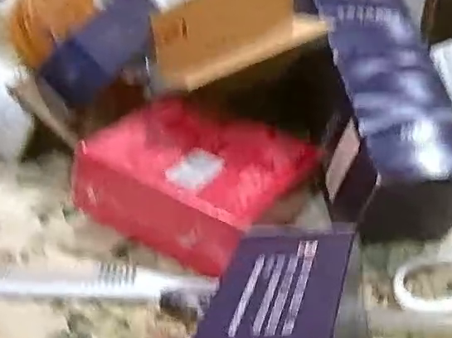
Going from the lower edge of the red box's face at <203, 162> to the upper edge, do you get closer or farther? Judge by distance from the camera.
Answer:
Farther.
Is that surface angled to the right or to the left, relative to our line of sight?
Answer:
Right.
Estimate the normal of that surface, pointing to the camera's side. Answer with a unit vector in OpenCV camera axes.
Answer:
[0.17, -0.83, -0.53]
